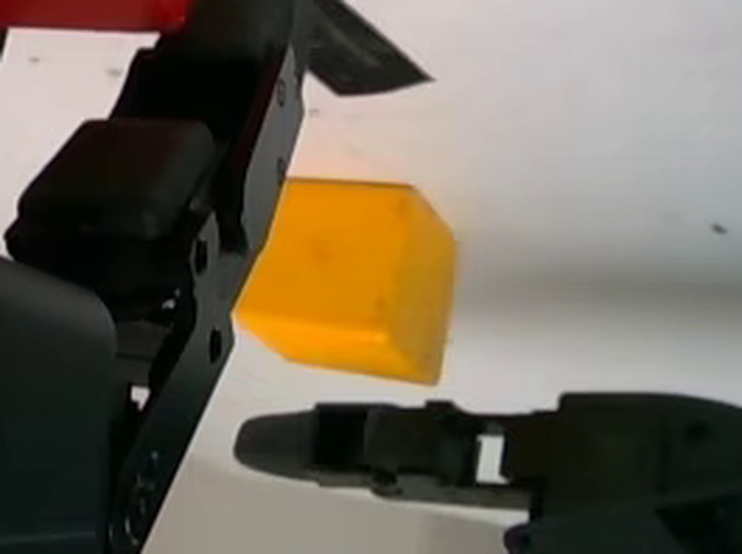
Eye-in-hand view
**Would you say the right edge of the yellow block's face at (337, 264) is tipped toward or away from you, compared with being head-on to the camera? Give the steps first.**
Normal (right, down, forward): x=-0.44, y=-0.33, z=-0.84
Result: toward

